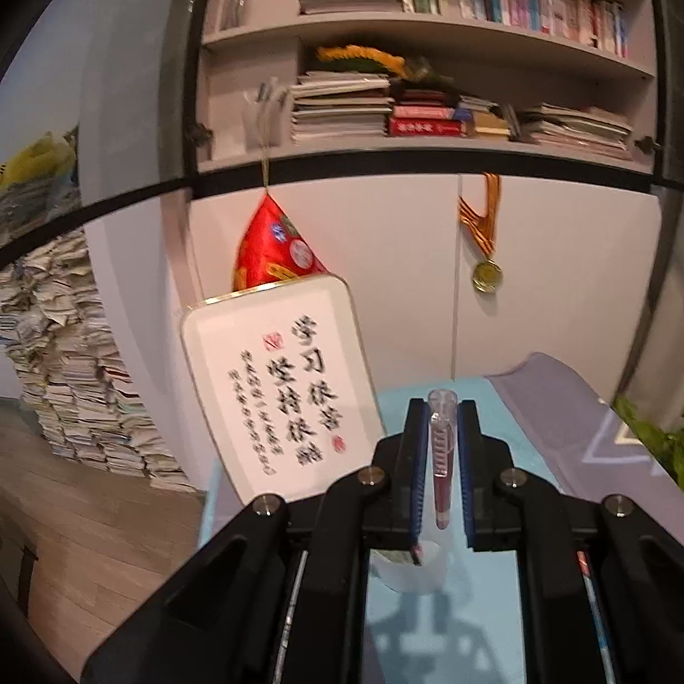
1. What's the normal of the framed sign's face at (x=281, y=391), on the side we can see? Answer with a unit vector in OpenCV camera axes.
[0.21, 0.05, -0.98]
